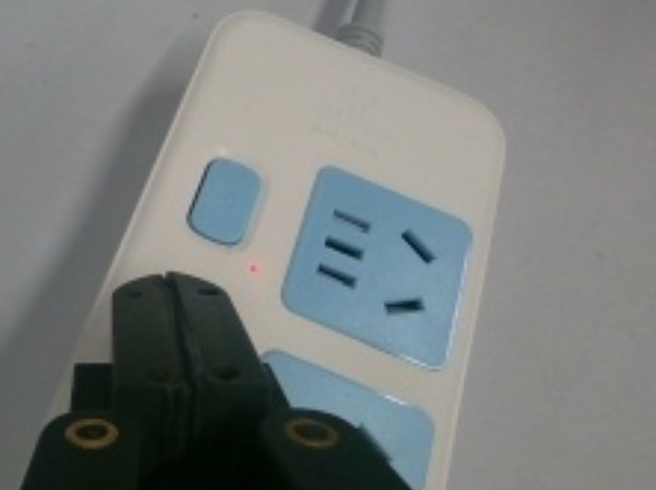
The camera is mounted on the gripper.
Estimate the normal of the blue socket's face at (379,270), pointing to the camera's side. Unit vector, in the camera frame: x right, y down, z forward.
x=0.40, y=-0.37, z=-0.84

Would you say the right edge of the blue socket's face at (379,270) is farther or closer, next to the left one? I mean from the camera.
farther

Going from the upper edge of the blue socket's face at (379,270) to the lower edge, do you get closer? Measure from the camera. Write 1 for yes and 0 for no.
1

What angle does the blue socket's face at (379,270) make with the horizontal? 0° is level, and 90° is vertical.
1°

